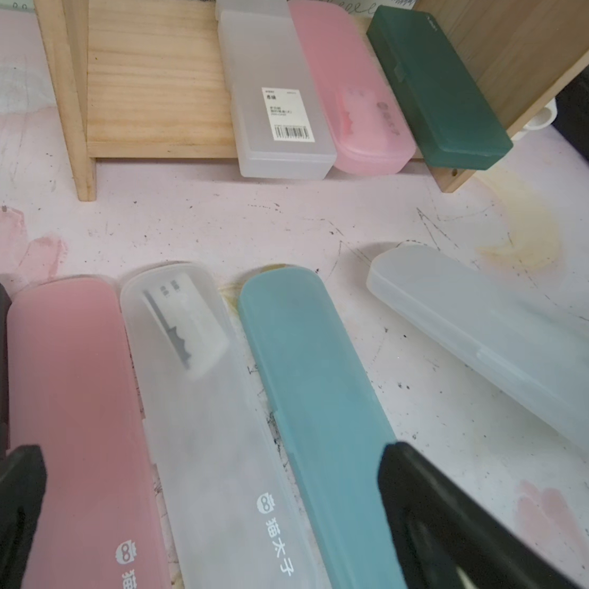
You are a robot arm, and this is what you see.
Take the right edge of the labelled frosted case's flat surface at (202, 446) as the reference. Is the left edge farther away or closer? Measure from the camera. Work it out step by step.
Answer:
Normal (right, down, forward): x=0.41, y=-0.44, z=-0.80
Result: Closer
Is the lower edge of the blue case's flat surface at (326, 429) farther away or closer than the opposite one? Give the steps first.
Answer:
Normal (right, down, forward): x=0.35, y=-0.43, z=-0.83
Result: Closer
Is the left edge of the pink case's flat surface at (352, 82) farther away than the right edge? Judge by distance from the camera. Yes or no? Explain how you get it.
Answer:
Normal (right, down, forward): x=0.35, y=-0.42, z=-0.84
Result: No
